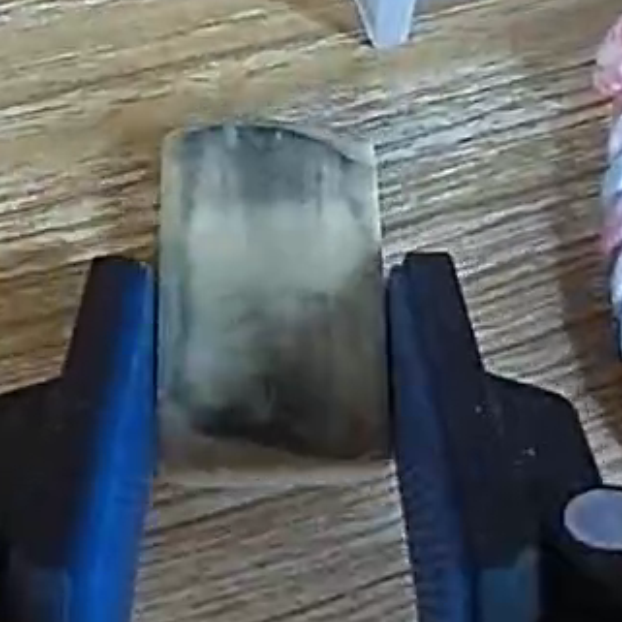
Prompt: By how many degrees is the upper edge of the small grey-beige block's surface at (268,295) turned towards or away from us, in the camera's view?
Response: 21° away

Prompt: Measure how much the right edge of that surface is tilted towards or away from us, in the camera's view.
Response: 1° away

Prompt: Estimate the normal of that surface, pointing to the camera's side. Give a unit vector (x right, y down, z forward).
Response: x=0.04, y=-0.35, z=-0.94

